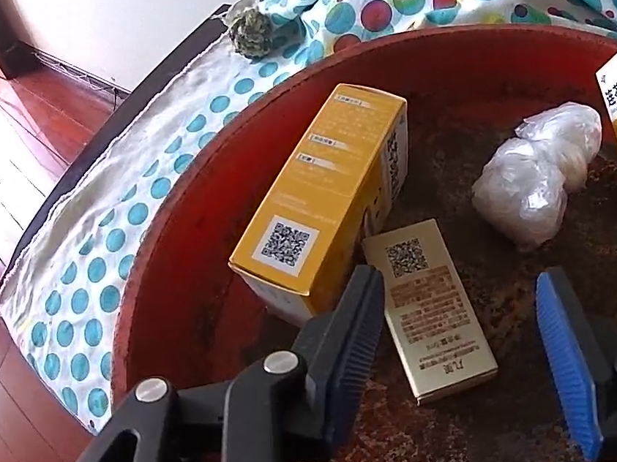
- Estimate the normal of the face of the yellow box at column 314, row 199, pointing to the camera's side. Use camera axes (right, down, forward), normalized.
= x=-0.19, y=-0.46, z=-0.87
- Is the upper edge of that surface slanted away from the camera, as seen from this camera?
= yes
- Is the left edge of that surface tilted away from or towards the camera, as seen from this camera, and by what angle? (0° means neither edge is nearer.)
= 12° away from the camera
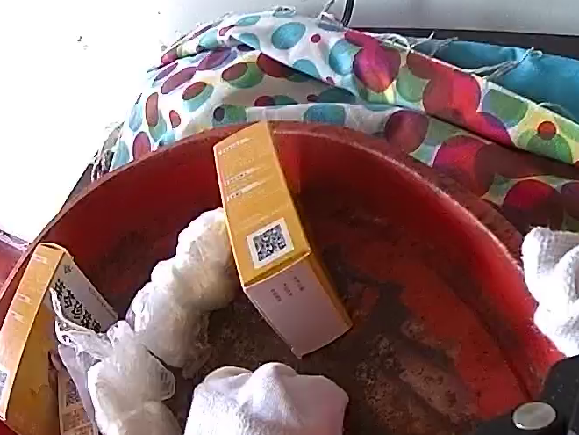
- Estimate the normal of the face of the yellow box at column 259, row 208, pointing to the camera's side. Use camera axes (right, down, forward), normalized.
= x=-0.38, y=-0.63, z=-0.68
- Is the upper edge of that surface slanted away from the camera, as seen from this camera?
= yes
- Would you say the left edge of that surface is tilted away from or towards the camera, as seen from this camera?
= away from the camera
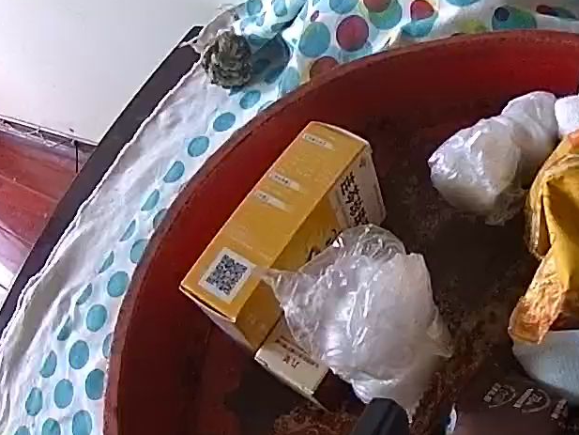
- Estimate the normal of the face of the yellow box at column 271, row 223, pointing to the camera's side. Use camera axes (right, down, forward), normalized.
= x=-0.29, y=-0.54, z=-0.79
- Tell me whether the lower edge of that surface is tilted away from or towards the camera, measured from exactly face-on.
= towards the camera
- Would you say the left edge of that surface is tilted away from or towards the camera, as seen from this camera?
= away from the camera
